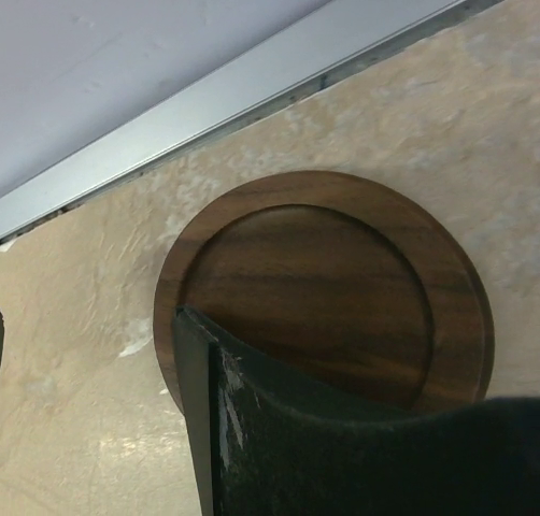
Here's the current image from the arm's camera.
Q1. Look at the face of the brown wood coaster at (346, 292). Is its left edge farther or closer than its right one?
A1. farther

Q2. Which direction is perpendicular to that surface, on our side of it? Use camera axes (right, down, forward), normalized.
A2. [-0.34, -0.05, -0.94]

